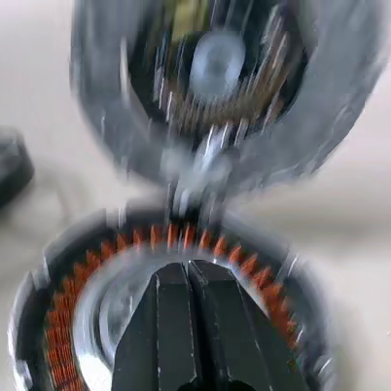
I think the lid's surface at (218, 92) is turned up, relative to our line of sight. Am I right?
no

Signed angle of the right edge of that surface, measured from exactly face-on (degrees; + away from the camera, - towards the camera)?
4

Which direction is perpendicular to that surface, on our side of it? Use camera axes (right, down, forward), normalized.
(0.02, 0.40, -0.91)

